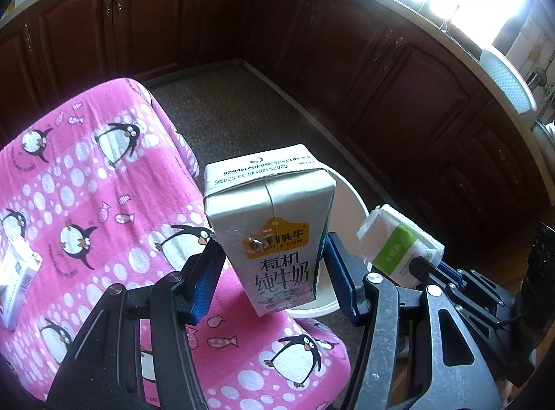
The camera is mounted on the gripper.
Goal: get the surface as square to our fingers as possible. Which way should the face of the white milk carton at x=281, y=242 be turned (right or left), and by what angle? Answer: Turn it left by 15°.
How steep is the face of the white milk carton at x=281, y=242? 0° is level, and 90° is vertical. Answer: 63°.
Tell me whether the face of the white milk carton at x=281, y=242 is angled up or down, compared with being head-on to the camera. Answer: Down.
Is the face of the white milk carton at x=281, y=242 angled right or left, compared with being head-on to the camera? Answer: Right.
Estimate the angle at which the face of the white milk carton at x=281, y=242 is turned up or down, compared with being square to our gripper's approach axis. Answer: Down by 21°.
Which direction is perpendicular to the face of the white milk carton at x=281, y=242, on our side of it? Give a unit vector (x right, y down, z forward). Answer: [0.25, 0.64, -0.72]
